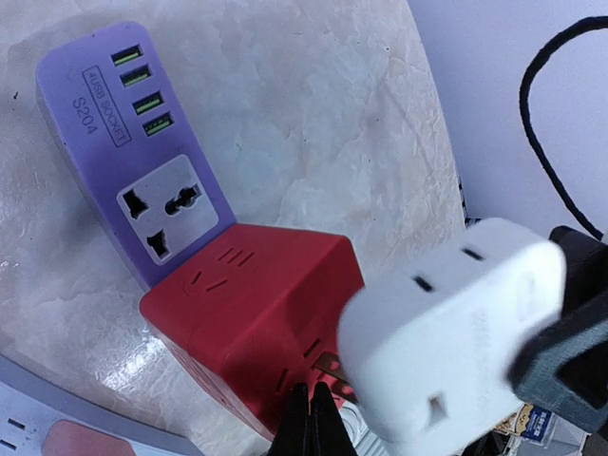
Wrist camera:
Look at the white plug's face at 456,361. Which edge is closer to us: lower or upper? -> Upper
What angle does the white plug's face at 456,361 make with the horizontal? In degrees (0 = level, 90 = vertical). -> 34°
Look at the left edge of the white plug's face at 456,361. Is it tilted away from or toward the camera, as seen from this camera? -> Toward
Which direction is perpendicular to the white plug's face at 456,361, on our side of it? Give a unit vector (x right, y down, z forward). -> [0.19, 0.31, -0.93]
